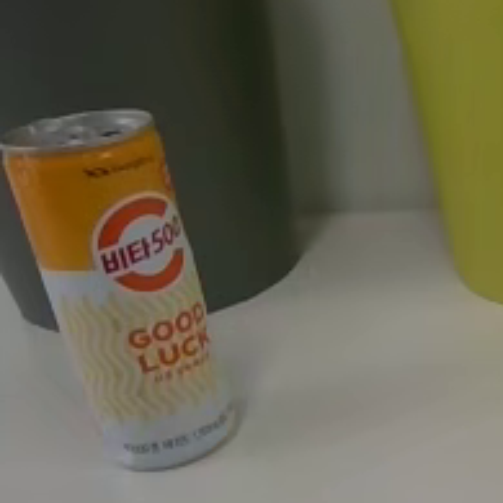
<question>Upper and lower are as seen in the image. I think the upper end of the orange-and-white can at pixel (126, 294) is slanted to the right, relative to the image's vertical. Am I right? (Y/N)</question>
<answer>N</answer>
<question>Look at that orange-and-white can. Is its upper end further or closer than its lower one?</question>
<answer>Closer.</answer>
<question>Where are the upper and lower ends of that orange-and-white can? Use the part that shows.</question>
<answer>(73, 114) and (176, 464)</answer>
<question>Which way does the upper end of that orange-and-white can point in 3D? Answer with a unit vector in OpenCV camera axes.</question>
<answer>(-0.19, -0.93, -0.32)</answer>
